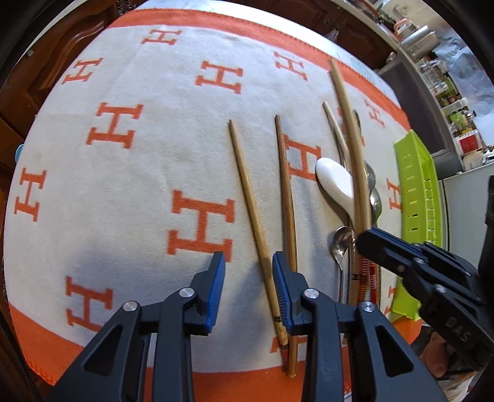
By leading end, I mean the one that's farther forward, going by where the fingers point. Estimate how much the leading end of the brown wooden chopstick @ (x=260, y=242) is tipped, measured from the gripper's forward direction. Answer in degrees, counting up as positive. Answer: 69
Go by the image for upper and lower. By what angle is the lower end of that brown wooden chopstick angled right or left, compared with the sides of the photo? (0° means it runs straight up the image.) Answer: Right by 13 degrees
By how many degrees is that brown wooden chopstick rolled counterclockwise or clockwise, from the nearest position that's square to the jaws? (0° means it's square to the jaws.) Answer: Counterclockwise by 14 degrees
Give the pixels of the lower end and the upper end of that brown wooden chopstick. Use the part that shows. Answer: (x=287, y=363) and (x=230, y=120)
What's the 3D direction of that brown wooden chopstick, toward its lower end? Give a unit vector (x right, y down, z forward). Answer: [0.23, 0.96, -0.14]
